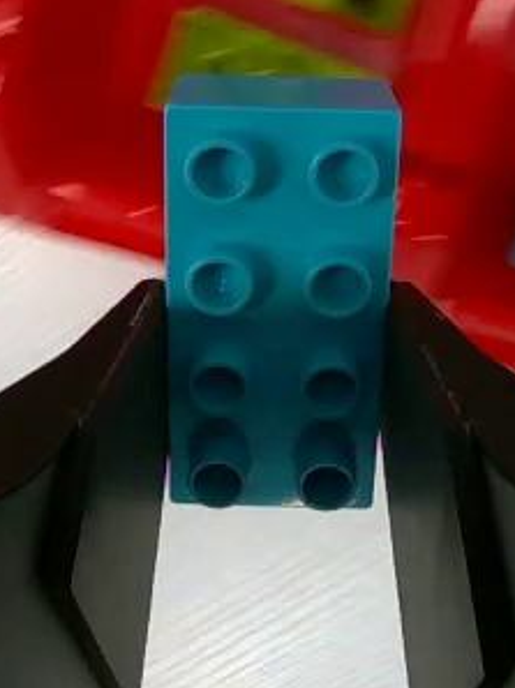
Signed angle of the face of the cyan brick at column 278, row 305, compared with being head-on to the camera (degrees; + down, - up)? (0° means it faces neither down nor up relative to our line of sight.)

24

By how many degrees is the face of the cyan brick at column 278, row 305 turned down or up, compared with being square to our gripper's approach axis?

33 degrees up.

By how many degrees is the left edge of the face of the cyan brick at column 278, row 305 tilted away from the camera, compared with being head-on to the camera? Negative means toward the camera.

-2

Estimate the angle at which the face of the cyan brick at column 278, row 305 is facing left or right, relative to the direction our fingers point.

3 degrees right.

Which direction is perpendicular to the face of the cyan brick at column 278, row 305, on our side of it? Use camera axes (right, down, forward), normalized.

[0.01, 0.44, -0.90]

